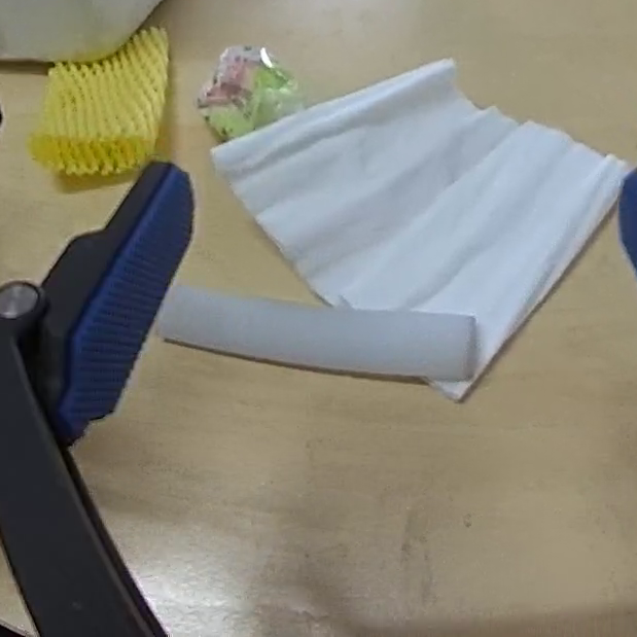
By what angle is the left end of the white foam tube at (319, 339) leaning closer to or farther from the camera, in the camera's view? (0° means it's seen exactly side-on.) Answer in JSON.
{"direction": "farther", "degrees": 17}

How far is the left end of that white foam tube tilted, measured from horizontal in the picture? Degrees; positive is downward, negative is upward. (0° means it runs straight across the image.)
-7

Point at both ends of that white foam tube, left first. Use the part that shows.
(158, 312) and (482, 350)

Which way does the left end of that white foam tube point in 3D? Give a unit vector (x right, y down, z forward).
[-0.95, -0.10, 0.28]

